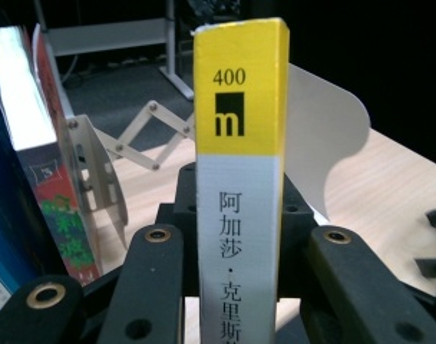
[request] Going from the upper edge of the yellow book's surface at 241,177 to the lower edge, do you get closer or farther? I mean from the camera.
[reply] Farther.
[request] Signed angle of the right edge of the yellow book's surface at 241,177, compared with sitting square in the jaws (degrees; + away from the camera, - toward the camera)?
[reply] -13
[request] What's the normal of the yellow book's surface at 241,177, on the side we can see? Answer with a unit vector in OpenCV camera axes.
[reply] x=-0.17, y=0.25, z=-0.95
